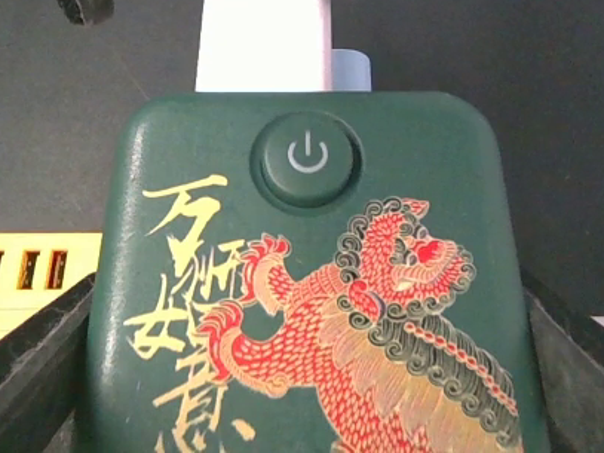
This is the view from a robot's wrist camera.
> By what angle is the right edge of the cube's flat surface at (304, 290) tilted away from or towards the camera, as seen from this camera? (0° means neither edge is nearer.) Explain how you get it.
Normal (right, down, forward): (0.01, -0.30, -0.96)
Result: Away by 1 degree
